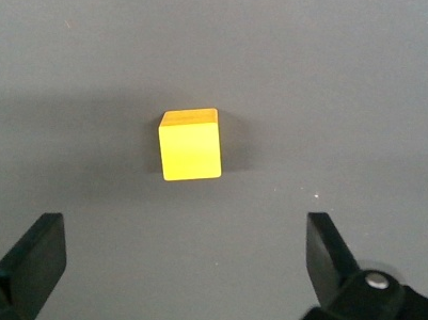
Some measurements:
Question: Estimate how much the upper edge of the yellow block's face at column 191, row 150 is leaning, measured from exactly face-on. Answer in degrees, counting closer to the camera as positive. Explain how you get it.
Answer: Normal (right, down, forward): [0.07, 0.38, -0.92]
Result: 21

